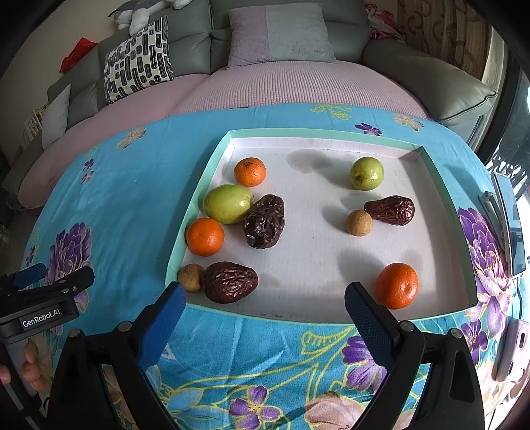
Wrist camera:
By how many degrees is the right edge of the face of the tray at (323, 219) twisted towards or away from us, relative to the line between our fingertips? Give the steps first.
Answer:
Normal (right, down, forward): [-0.11, -0.57, -0.81]
Line between the fingertips: [1.00, 0.00, 0.01]
Result: 7° towards
